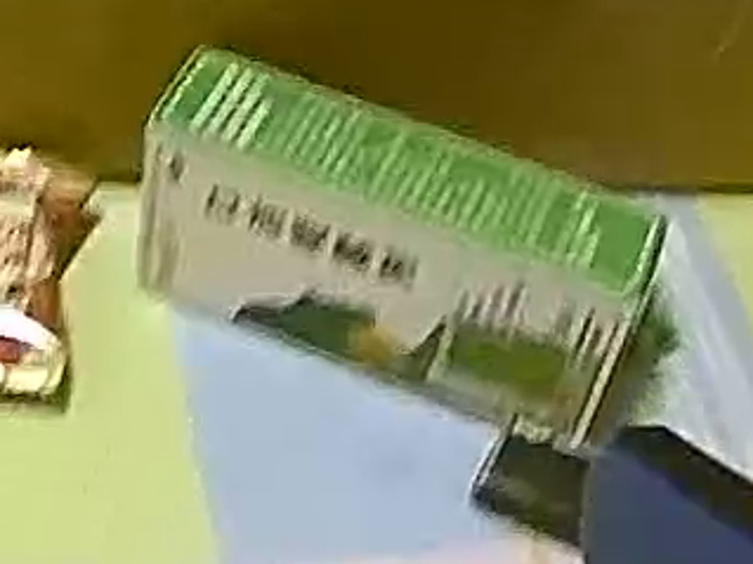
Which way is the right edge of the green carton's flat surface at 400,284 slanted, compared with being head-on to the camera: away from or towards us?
towards
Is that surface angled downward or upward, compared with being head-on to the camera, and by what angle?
down by 44°
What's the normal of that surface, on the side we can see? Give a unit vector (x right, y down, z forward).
(-0.34, 0.66, -0.67)
